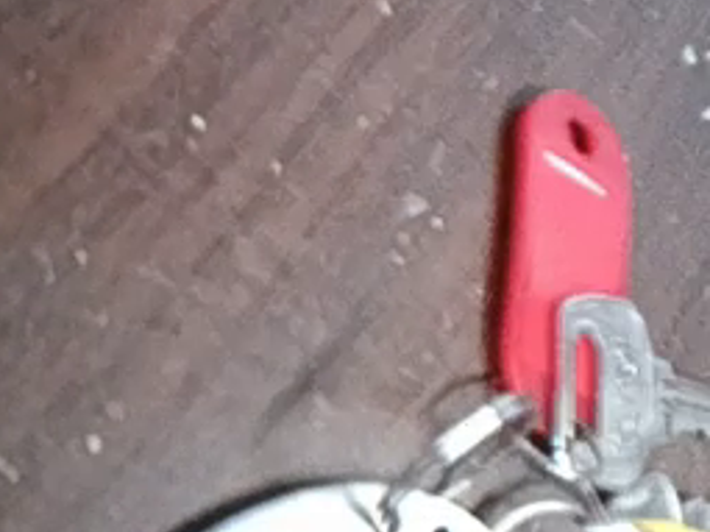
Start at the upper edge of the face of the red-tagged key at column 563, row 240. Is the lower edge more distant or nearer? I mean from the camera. Nearer.
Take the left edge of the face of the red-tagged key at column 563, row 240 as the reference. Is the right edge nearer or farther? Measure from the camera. Farther.
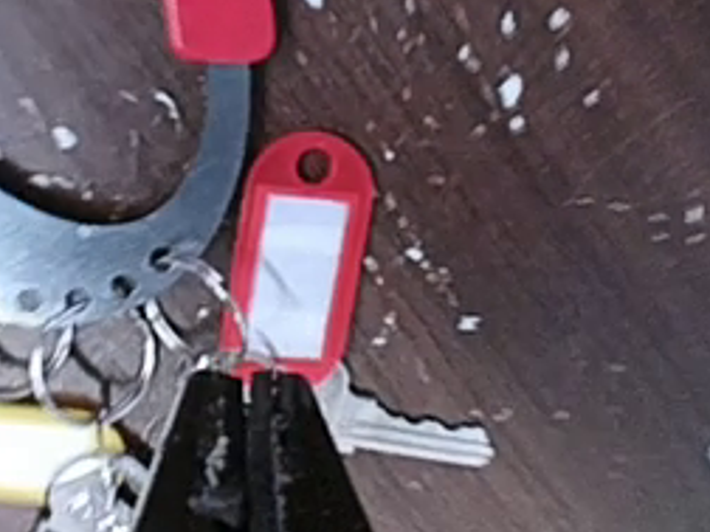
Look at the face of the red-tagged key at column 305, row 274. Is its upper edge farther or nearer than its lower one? Nearer.
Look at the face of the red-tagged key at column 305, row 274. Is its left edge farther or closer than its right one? Closer.
